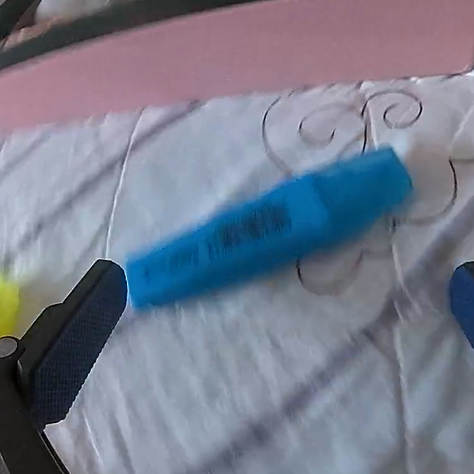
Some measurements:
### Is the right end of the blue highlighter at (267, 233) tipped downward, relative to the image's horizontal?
no

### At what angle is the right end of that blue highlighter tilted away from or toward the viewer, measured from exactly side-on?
6 degrees toward the viewer

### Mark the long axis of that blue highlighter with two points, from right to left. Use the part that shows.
(404, 165) and (127, 294)

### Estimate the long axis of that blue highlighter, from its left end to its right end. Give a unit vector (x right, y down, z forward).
x=0.89, y=-0.42, z=-0.16

